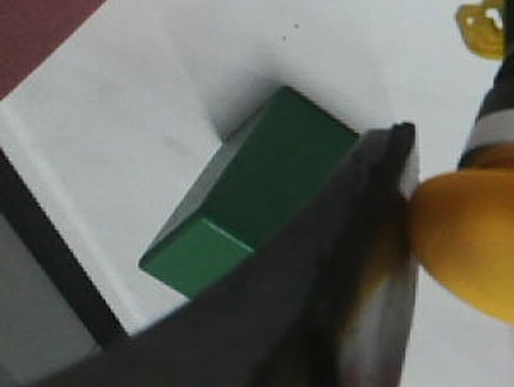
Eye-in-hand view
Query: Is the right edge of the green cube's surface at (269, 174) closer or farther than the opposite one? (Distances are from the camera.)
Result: farther
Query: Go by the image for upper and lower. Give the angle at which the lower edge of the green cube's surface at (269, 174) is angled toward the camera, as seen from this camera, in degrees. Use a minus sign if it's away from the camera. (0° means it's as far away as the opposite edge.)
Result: 24
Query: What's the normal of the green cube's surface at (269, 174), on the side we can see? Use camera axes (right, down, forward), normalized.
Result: [0.37, -0.36, -0.86]
